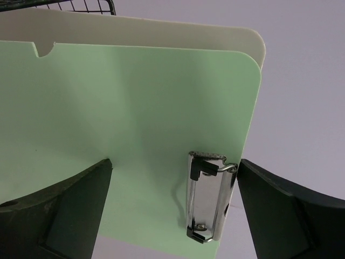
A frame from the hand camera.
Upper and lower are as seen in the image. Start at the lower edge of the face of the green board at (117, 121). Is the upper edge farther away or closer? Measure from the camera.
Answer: Closer.
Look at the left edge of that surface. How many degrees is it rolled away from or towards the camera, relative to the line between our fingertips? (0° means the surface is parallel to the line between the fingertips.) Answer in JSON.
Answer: {"direction": "away", "degrees": 11}
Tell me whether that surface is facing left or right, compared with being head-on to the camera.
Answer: Left.
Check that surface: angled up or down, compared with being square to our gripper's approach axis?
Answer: Up.
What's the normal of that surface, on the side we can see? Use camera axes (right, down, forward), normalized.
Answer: [-0.20, 0.45, -0.87]
